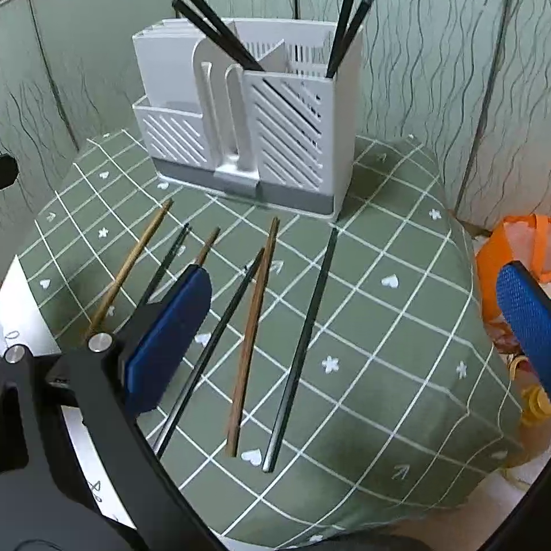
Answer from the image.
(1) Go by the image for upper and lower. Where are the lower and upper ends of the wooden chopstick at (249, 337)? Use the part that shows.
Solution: (229, 456) and (276, 217)
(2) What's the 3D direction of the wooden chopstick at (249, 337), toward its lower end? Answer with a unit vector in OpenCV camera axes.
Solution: x=-0.18, y=0.86, z=-0.48
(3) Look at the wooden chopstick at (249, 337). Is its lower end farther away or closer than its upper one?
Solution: closer
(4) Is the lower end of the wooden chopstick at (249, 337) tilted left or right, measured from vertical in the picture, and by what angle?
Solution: left by 11°
